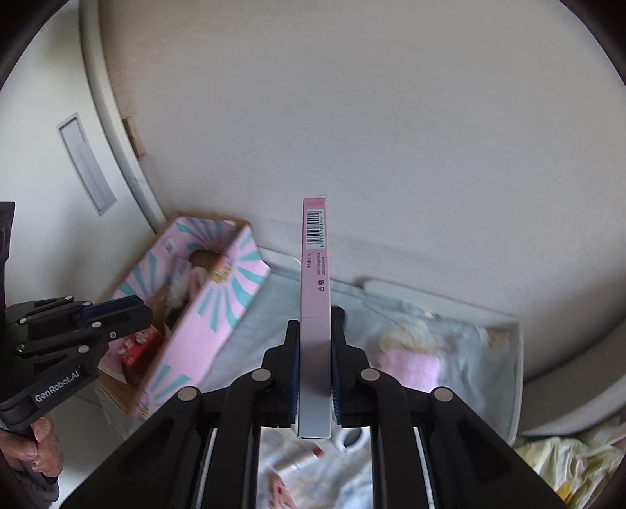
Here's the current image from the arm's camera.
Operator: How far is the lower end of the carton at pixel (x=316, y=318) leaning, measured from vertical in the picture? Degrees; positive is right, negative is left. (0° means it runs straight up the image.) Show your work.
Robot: Ends: lower (x=316, y=439); upper (x=315, y=196)
Result: 0
